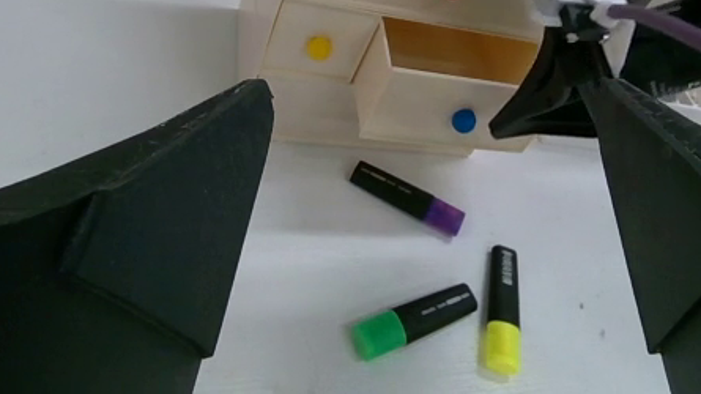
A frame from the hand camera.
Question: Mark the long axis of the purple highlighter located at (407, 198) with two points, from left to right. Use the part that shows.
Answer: (354, 170) and (461, 226)

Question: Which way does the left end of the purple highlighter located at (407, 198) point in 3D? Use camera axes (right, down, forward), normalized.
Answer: [-0.88, -0.47, 0.02]

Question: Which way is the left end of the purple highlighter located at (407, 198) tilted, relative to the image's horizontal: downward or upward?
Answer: Up.

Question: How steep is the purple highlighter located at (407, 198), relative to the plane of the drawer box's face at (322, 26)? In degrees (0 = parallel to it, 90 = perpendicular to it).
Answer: 32 degrees.

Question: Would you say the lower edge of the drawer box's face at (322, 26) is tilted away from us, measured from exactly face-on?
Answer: Yes.

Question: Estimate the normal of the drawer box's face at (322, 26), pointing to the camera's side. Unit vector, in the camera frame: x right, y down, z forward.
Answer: [0.13, 0.84, -0.53]

